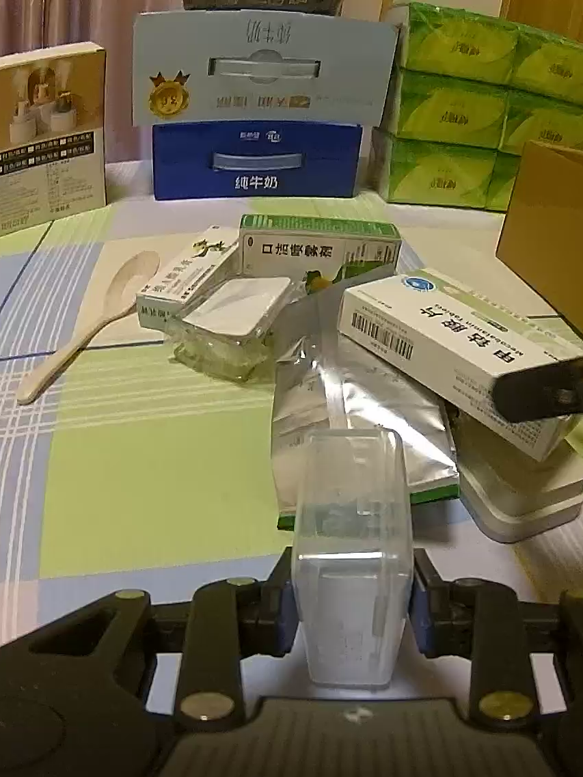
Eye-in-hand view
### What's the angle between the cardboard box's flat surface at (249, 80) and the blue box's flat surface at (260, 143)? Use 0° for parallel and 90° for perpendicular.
3 degrees

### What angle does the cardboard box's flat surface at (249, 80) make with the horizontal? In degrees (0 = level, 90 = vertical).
90 degrees

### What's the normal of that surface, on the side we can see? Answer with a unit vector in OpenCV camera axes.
x=0.19, y=0.65, z=-0.74

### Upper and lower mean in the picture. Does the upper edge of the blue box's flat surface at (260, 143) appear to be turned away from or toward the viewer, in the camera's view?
toward the viewer

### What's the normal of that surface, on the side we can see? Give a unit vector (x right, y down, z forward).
x=0.17, y=0.61, z=-0.77

